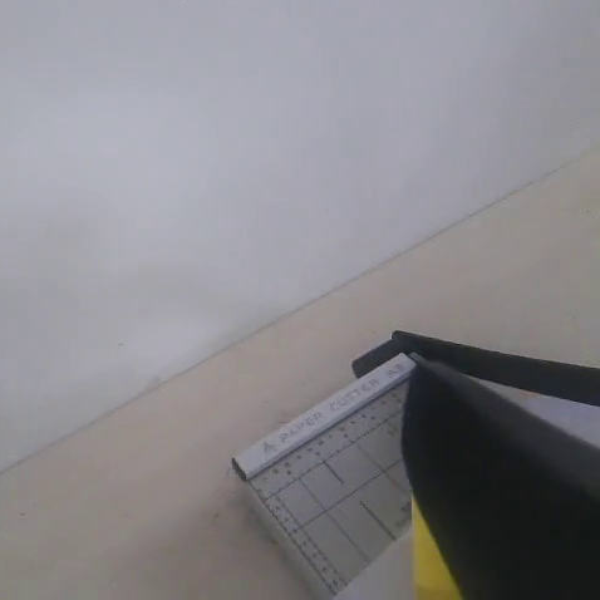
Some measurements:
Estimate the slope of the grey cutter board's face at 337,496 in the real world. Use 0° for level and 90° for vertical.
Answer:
1 deg
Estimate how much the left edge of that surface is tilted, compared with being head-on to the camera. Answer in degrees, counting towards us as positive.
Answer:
-2
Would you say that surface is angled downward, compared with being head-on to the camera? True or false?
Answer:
false
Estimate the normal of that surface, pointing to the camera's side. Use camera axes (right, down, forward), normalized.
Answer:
x=-0.09, y=-0.74, z=-0.67
